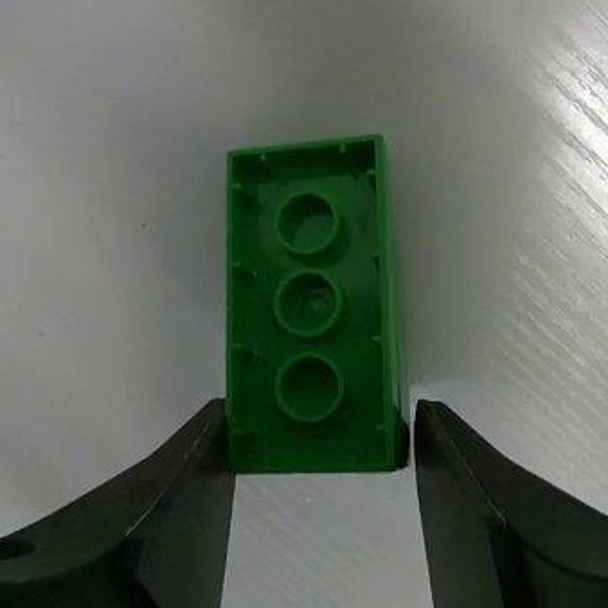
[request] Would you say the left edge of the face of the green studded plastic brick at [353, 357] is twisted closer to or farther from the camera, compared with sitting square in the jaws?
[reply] Farther from the camera
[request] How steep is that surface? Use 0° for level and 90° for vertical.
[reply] 27 degrees
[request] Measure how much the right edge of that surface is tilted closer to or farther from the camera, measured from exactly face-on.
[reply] Closer to the camera by 9 degrees
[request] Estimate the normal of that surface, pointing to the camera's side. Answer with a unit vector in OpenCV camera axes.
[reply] x=-0.23, y=-0.13, z=-0.97
